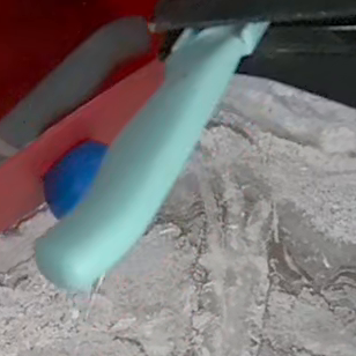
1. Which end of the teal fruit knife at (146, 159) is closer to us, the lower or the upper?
lower
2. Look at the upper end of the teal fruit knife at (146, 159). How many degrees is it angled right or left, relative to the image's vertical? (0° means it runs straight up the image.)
29 degrees right
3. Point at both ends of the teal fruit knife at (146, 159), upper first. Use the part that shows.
(232, 3) and (71, 295)
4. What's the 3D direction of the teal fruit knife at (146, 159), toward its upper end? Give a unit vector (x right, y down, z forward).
x=0.36, y=-0.68, z=0.64
